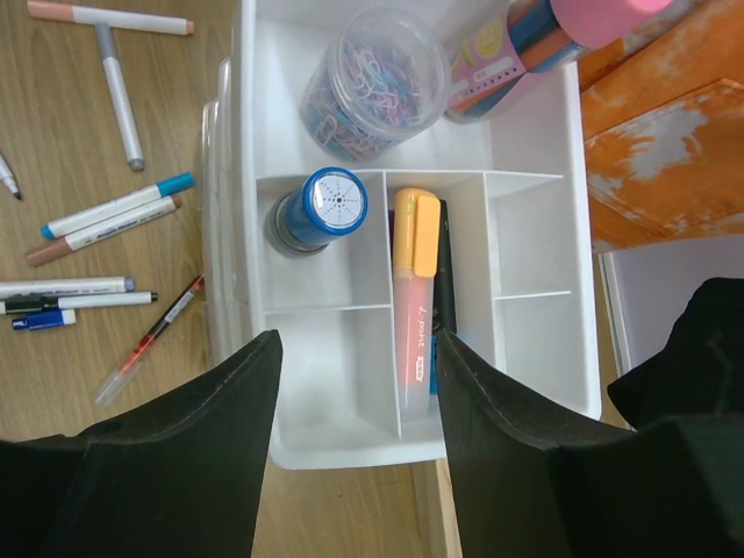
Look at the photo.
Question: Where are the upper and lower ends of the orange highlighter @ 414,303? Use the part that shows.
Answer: 415,188 and 413,419

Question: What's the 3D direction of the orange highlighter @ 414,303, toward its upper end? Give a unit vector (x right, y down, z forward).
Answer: (0.01, -1.00, -0.03)

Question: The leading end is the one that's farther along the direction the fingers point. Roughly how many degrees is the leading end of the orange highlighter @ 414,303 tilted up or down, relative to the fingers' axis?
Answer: 42° up

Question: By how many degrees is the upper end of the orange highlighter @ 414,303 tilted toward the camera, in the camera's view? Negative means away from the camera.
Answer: 5

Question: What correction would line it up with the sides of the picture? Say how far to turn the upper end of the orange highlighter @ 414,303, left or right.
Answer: Turn it 1° left

